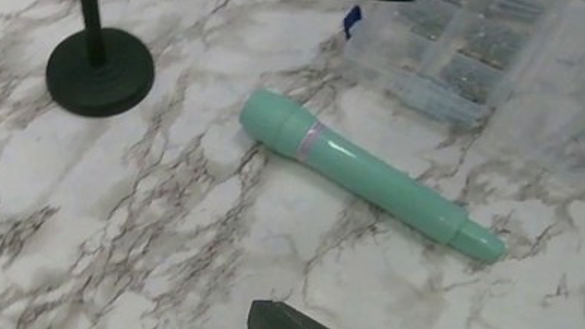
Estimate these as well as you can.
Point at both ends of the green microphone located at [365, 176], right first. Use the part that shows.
[501, 256] and [245, 106]
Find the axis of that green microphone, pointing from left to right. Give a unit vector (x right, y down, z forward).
x=0.84, y=0.53, z=-0.13
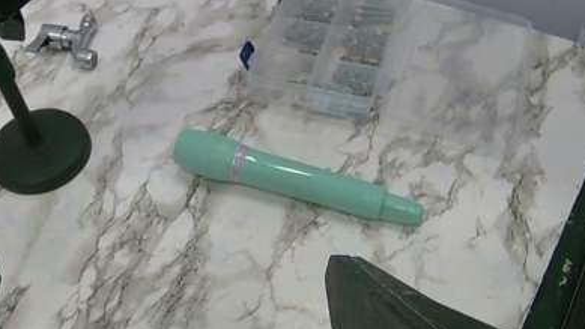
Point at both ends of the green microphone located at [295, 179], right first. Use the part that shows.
[423, 217] and [175, 144]
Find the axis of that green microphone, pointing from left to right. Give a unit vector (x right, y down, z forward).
x=0.95, y=0.28, z=-0.10
